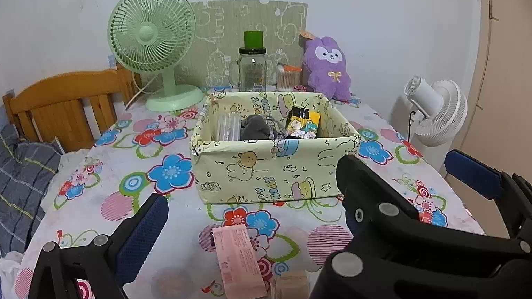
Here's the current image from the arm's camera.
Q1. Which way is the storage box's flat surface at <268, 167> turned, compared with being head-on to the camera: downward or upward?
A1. down

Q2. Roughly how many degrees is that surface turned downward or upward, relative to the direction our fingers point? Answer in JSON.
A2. {"direction": "down", "degrees": 17}

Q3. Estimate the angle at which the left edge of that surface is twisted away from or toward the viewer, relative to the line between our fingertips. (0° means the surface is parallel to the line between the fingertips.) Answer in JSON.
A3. {"direction": "toward", "degrees": 5}

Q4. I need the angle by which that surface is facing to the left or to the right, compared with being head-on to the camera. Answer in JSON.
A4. {"direction": "right", "degrees": 10}

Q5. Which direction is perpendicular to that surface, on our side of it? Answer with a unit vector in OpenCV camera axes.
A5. (0.13, 0.60, -0.79)

